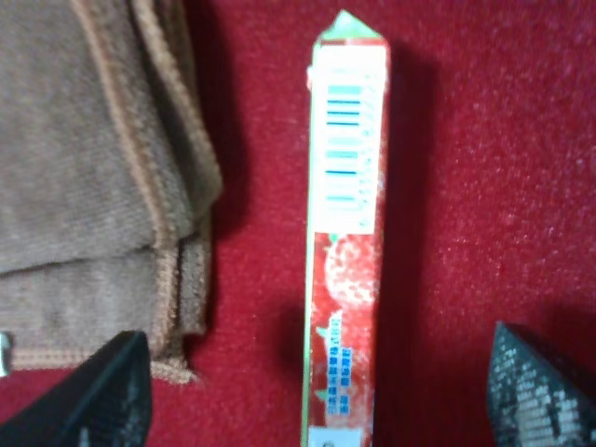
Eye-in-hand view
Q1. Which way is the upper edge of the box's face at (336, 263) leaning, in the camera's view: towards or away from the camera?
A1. Towards

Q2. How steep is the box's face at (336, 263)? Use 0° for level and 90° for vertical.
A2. 4 degrees

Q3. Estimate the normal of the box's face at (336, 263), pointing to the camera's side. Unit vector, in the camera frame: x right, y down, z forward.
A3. (-0.11, 0.17, -0.98)

